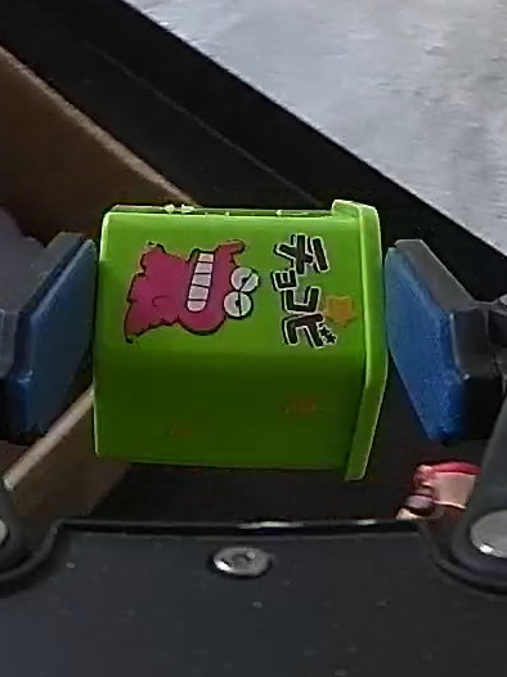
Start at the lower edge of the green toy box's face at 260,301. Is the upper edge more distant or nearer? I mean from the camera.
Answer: More distant.
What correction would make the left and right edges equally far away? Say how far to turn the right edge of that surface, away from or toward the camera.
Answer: Turn it toward the camera by 2 deg.
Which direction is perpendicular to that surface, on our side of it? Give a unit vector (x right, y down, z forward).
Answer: (0.02, -0.48, -0.87)
